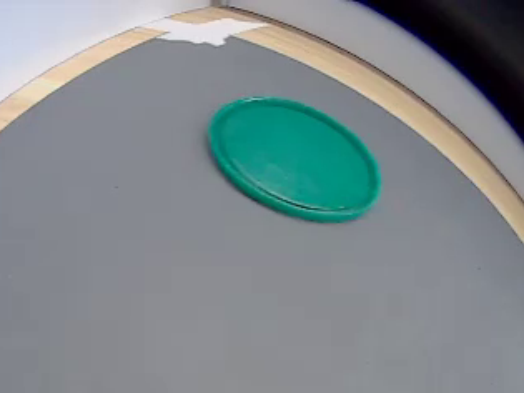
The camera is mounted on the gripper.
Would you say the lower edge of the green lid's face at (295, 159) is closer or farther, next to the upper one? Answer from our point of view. Closer.
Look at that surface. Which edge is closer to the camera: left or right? Left.
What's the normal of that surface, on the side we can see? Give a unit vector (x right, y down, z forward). [0.17, -0.59, -0.79]
